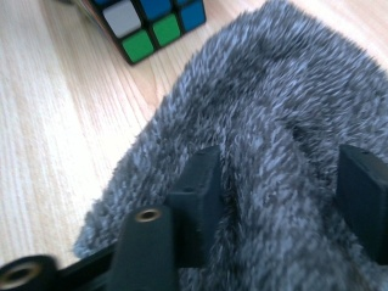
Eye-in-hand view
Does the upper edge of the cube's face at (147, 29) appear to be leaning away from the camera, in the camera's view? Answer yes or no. no
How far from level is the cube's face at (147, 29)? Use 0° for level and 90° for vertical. 85°
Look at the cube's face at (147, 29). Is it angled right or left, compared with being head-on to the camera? right
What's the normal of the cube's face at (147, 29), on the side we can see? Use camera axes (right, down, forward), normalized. [0.55, 0.67, -0.50]
